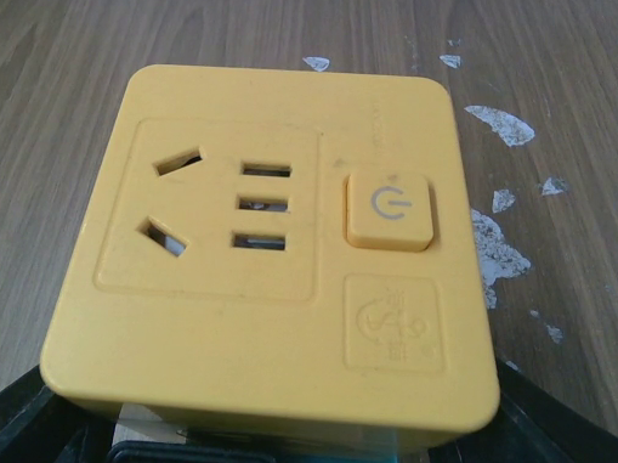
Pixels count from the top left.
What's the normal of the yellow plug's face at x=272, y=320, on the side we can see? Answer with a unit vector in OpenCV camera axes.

[0.04, -0.45, -0.89]

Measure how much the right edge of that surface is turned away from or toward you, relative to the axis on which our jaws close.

Toward me by 2°.

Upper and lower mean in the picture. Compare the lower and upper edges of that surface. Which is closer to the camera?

The lower edge.

